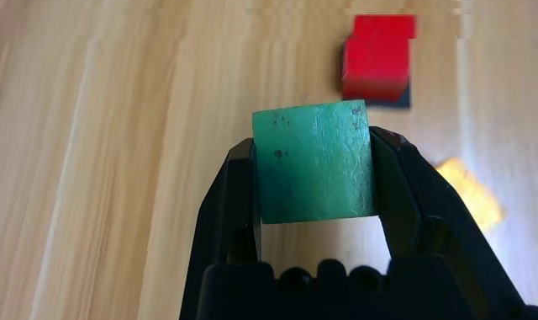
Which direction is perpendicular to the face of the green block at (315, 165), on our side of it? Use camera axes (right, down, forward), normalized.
x=-0.13, y=0.01, z=-0.99

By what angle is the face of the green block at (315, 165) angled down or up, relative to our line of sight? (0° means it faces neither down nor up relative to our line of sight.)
Down by 1°

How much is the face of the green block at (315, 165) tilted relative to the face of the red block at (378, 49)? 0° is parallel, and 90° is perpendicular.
9°

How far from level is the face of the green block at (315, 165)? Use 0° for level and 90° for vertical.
9°

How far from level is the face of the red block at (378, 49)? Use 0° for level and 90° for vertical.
1°

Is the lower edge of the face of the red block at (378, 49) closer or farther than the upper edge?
Closer

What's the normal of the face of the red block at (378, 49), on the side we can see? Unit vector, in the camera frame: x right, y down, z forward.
x=-0.19, y=-0.13, z=-0.97

